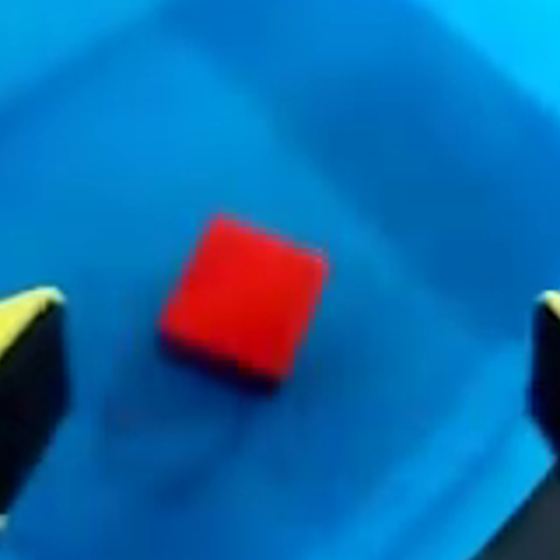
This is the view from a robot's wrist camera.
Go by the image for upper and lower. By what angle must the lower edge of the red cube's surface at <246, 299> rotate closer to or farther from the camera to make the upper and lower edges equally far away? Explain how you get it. Normal (right, down, forward): [0.14, -0.30, -0.94]
Result: turn it 16 degrees farther from the camera
